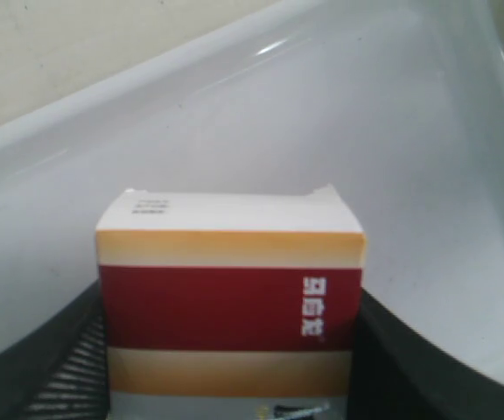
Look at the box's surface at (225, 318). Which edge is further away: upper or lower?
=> The lower edge
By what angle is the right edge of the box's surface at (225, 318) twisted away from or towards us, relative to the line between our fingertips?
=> 0°
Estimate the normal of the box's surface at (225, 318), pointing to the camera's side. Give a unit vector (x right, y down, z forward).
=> [0.05, 0.29, -0.96]
